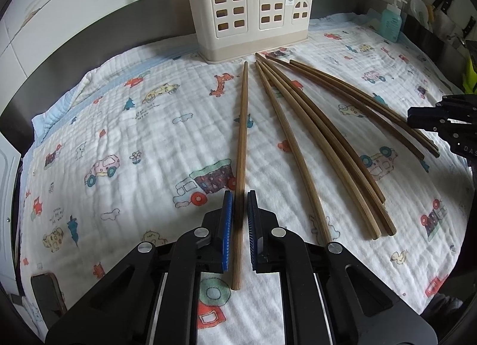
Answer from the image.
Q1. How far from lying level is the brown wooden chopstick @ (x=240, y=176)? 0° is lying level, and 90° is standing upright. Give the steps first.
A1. Ends: upper (x=245, y=61); lower (x=235, y=290)
Axis, lower to upper (right, down, forward): x=0.05, y=-0.90, z=0.43
Up: x=-0.07, y=-0.44, z=-0.89
Result: 1°

